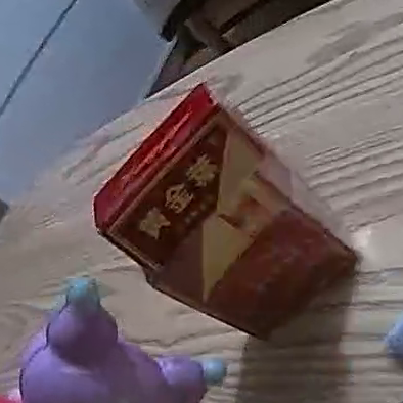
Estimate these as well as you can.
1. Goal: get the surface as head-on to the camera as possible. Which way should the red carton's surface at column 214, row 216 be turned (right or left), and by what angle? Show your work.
Normal (right, down, forward): [0.20, 0.35, -0.91]
Result: turn it 13 degrees left
